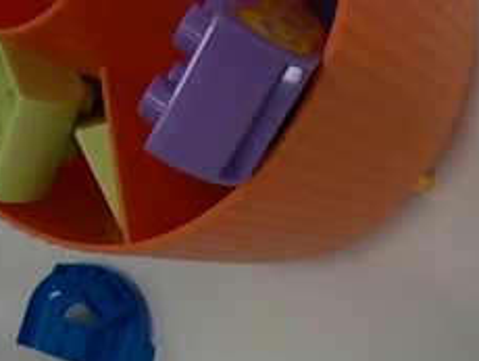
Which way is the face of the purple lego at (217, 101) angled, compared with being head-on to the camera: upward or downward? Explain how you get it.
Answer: Normal (right, down, forward): x=0.26, y=0.46, z=-0.85
Result: Down.
